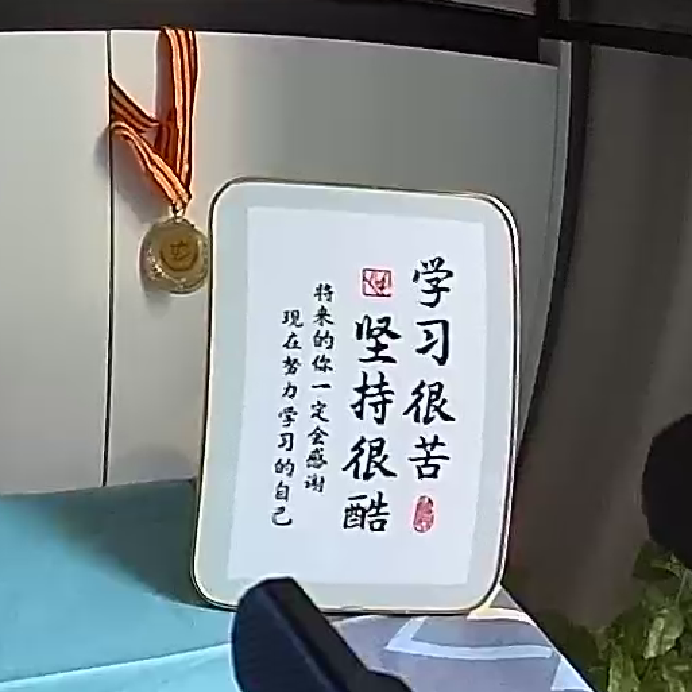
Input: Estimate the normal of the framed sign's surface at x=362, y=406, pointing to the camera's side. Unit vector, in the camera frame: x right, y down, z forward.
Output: [0.24, -0.08, -0.97]
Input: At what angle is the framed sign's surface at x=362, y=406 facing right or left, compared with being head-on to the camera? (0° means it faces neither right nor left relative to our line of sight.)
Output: Right by 15 deg
